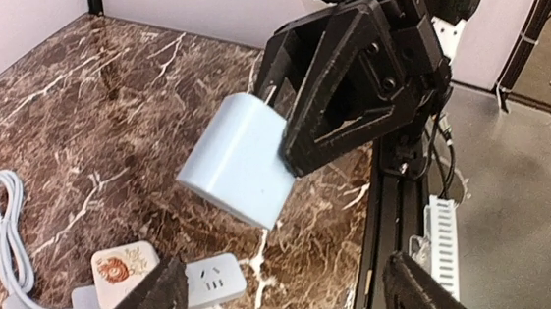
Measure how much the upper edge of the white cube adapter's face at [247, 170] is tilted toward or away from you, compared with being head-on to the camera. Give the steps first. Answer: Normal (right, down, forward): x=0.56, y=0.03, z=-0.83
Result: 5 degrees toward
